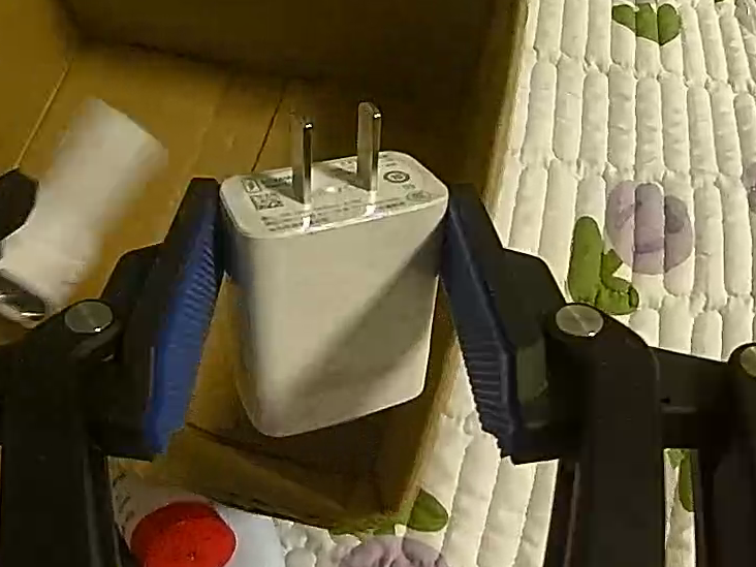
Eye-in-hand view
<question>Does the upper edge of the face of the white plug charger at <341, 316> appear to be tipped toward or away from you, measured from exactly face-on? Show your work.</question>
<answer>Normal (right, down, forward): (0.31, 0.52, -0.80)
Result: toward</answer>
